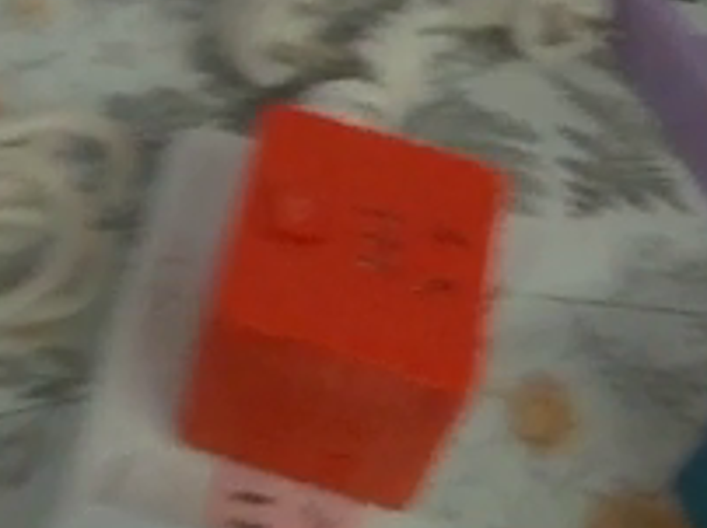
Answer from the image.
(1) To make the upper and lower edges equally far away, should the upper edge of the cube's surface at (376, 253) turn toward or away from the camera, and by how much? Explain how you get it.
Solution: Normal (right, down, forward): (0.22, -0.50, -0.84)
Result: Turn it toward the camera by 31 degrees
